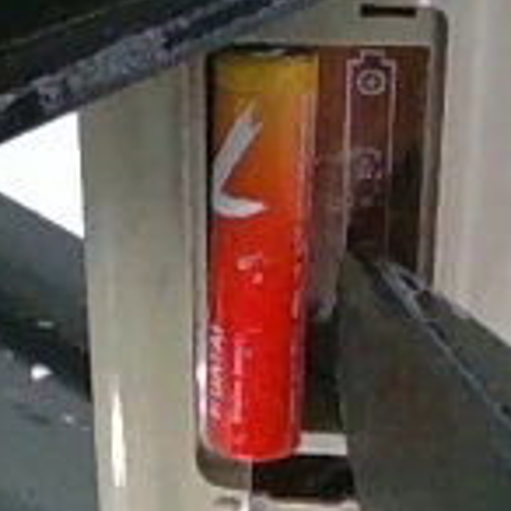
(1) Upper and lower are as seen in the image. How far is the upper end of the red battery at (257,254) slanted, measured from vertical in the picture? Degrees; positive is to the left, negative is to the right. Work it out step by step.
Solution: Ends: upper (265,51); lower (249,460)
Result: -2
